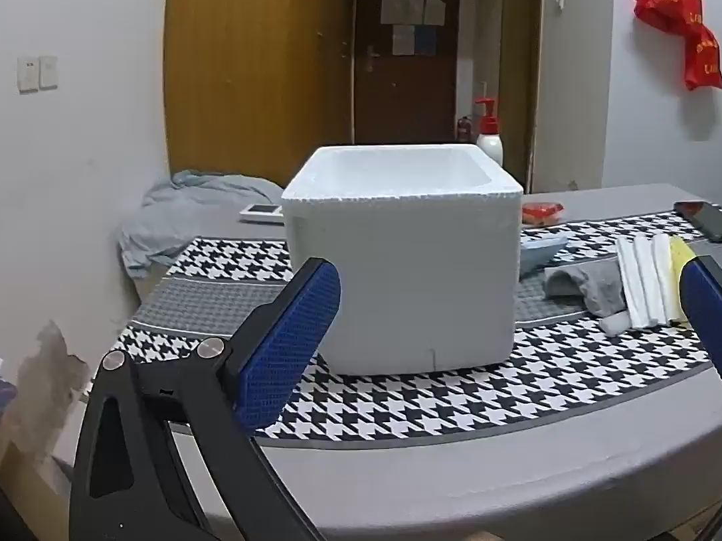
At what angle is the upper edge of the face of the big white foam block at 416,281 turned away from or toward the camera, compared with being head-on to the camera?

toward the camera by 30 degrees

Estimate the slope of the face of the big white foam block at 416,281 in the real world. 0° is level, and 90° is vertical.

90 degrees

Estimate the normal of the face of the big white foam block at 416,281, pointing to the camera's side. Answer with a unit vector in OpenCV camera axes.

(-0.05, 0.48, -0.88)

